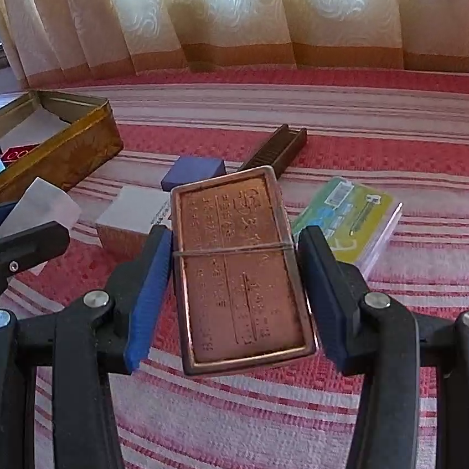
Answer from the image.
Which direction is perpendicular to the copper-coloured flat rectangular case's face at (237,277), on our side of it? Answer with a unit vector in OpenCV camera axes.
(-0.16, -0.43, -0.89)
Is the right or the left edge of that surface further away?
left
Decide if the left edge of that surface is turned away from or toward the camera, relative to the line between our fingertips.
away
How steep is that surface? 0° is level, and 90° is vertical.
17°
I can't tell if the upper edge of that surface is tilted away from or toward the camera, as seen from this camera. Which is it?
away
